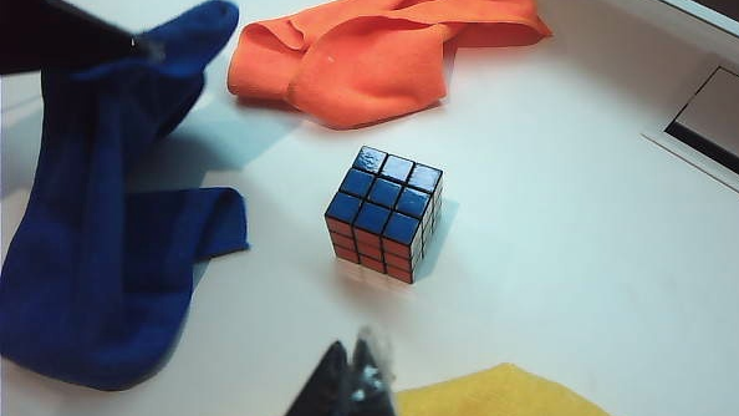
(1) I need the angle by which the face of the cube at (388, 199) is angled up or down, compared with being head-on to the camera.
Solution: 29° up.
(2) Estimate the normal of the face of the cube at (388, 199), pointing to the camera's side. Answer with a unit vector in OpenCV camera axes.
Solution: x=-0.09, y=-0.47, z=-0.88
